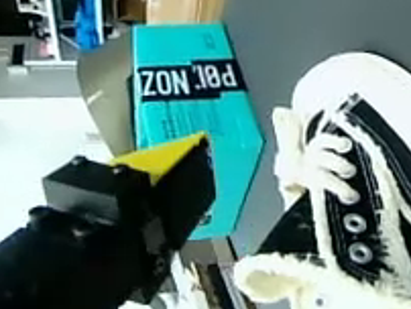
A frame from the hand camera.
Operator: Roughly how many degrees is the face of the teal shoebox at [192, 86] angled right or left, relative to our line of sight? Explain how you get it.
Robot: Normal (right, down, forward): x=0.12, y=-0.50, z=-0.86
Result: 9 degrees right.
